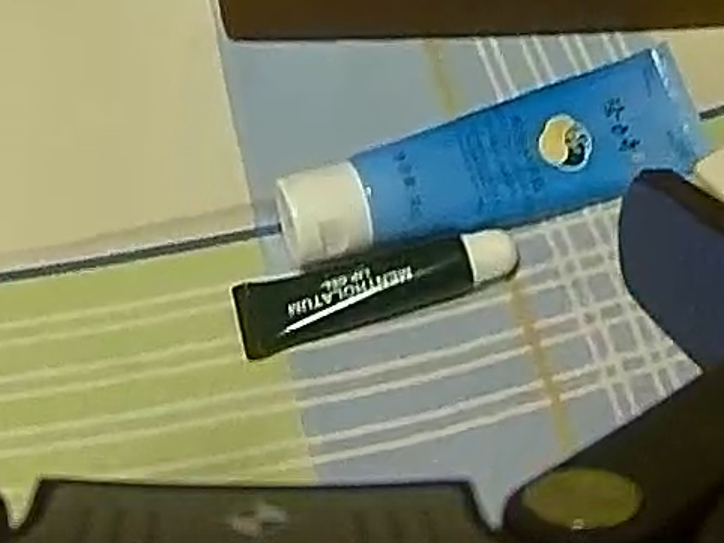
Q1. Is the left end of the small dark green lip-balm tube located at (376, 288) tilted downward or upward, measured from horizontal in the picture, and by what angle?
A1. downward by 15 degrees

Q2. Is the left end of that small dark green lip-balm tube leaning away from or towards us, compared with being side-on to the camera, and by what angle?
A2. towards us by 1 degree

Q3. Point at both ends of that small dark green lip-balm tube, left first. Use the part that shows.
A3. (236, 325) and (516, 247)

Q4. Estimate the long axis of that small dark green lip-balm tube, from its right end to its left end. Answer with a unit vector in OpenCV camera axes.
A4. [-0.96, 0.26, -0.01]

